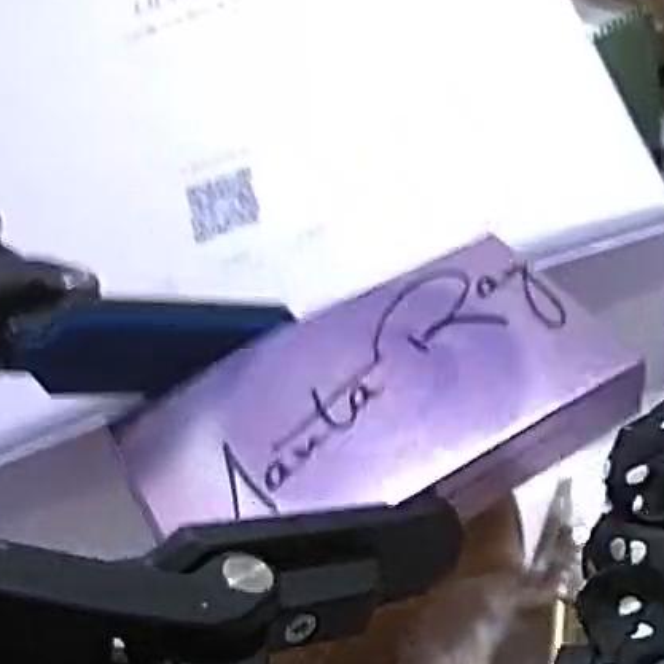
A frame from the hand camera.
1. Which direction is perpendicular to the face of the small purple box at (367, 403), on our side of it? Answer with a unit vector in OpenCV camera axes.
(-0.26, -0.64, -0.73)
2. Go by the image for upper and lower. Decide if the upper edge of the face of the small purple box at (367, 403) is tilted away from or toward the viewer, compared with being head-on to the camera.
Away from the viewer
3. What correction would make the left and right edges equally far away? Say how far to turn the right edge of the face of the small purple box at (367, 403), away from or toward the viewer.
Turn it 17 degrees away from the viewer
